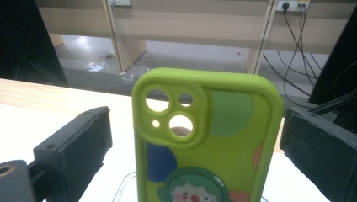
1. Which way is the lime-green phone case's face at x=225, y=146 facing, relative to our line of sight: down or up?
Down.
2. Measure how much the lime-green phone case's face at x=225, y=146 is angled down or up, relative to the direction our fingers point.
2 degrees down.
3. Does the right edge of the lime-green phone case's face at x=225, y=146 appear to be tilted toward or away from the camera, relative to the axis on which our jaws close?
Toward.
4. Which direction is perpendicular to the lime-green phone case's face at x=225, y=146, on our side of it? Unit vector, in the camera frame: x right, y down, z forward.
(-0.14, 0.31, -0.94)
